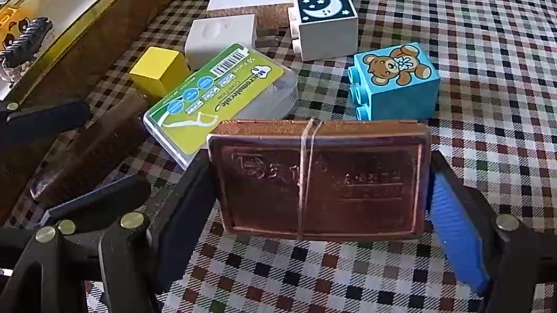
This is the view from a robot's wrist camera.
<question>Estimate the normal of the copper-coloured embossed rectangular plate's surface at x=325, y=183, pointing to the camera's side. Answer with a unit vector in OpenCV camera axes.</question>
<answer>(-0.22, 0.36, -0.91)</answer>
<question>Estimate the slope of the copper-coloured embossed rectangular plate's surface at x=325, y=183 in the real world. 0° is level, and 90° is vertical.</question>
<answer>51°.</answer>
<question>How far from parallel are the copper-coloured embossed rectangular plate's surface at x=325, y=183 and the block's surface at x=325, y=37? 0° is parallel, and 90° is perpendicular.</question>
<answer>38°.</answer>
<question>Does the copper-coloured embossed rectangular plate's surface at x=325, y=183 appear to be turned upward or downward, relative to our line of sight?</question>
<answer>Down.</answer>
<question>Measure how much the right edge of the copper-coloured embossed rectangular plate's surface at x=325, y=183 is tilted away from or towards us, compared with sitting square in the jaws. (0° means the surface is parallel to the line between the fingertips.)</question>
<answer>Towards by 6°.</answer>
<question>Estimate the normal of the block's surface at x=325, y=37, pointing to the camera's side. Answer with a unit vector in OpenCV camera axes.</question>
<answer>(0.08, 0.82, -0.57)</answer>
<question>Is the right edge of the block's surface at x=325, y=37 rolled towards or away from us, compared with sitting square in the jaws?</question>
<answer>Away.</answer>
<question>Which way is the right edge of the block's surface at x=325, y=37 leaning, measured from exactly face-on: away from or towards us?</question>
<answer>Away.</answer>
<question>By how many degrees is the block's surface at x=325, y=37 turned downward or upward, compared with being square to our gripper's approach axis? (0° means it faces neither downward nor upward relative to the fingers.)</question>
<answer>Down by 25°.</answer>
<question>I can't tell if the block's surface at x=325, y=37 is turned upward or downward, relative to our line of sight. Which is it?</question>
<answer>Down.</answer>
